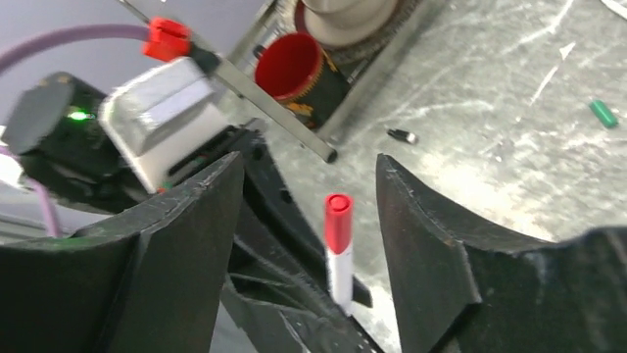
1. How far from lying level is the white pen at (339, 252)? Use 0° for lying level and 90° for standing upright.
57 deg
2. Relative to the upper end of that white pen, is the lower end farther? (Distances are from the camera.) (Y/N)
Y
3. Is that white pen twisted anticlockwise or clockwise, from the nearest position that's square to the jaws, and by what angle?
3 deg anticlockwise
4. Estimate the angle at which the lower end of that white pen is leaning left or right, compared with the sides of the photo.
2 deg right
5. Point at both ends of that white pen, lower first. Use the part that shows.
(342, 315) and (337, 194)
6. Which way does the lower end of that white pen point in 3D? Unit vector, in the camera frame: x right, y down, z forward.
[0.07, 0.66, 0.74]
